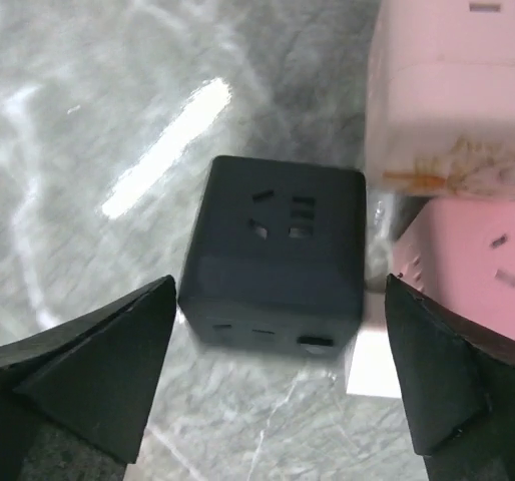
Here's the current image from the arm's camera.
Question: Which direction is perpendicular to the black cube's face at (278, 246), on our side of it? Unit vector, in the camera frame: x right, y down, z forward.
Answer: (-0.08, -0.43, -0.90)

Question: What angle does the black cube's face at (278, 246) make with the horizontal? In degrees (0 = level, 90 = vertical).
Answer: 58 deg

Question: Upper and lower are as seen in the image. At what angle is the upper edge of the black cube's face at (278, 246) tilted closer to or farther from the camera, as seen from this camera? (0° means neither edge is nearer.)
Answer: 25 deg farther

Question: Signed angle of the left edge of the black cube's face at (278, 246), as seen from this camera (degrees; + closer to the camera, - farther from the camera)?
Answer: -2

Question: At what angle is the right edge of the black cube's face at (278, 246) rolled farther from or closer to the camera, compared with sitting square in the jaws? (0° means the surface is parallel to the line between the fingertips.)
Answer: 0 deg

